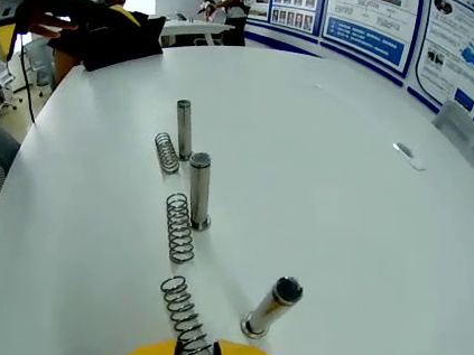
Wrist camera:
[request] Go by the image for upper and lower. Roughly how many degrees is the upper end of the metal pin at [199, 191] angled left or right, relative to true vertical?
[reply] left by 1°
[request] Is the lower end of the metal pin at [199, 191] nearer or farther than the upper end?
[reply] farther
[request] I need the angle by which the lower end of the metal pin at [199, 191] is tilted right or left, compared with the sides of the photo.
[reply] 0°
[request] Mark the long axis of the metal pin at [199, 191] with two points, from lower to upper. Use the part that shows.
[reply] [199, 230] and [200, 152]
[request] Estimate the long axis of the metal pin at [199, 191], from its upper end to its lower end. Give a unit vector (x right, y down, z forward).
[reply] (-0.12, 0.75, 0.65)
